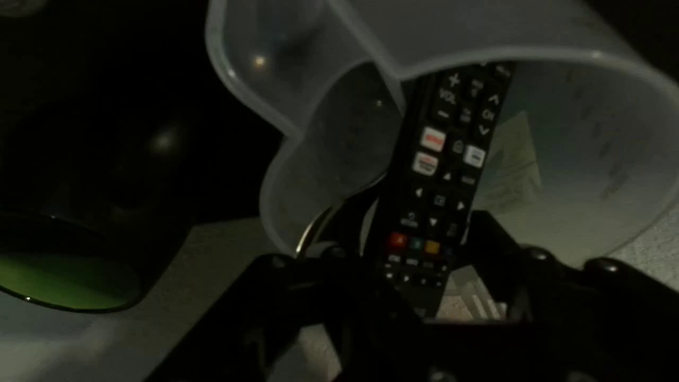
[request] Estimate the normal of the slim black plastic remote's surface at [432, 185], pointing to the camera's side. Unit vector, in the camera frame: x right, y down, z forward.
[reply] (0.32, 0.15, -0.94)
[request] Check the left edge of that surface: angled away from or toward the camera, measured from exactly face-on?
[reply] toward
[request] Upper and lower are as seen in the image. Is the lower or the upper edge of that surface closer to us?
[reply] upper
